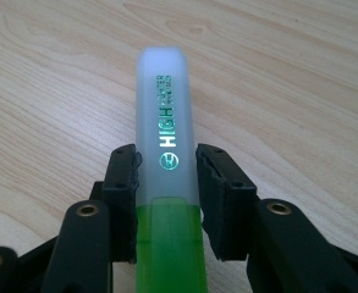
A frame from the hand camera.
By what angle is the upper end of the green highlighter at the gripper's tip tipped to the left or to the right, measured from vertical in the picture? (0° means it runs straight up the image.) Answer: To the left by 2°.
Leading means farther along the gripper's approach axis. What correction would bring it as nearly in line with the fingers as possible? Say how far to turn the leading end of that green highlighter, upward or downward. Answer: Turn it downward by 44°.
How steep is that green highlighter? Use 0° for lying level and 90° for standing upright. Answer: 0°.
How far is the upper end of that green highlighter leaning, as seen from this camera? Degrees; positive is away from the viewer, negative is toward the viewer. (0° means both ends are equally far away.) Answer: 29
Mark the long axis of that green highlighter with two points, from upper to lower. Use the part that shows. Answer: [161, 47] and [171, 292]
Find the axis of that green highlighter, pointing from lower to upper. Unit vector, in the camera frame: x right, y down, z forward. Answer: [-0.06, -0.88, 0.47]
